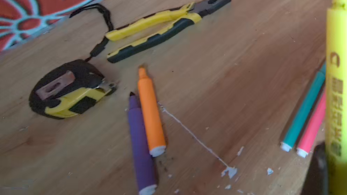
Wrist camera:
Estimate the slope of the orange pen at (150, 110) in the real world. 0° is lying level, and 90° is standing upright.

0 degrees.

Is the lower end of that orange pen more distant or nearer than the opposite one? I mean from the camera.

Nearer.

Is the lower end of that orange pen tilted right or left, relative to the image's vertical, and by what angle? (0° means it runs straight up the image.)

11 degrees right.

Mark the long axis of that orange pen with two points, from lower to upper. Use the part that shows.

(159, 155) and (141, 66)

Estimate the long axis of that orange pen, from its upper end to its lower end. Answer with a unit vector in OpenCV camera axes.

(0.25, 0.82, -0.52)

